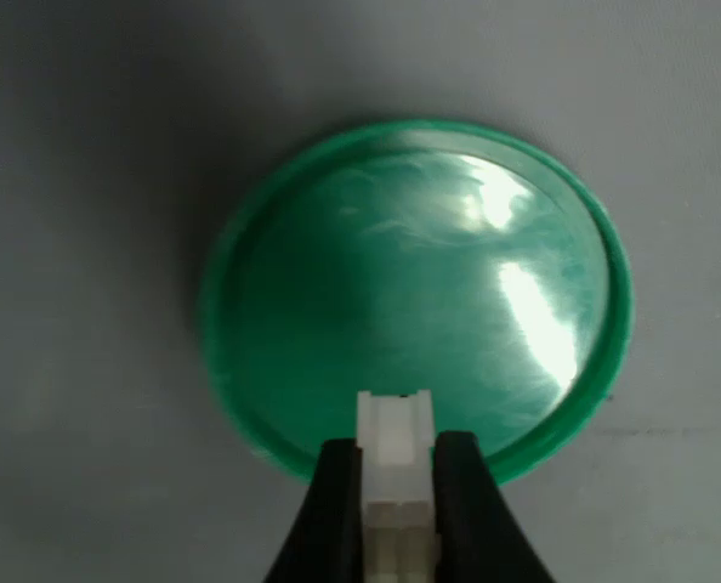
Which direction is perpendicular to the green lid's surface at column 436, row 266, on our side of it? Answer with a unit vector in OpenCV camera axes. [-0.04, 0.40, -0.91]
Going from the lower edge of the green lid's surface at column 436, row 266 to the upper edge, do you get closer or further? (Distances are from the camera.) closer
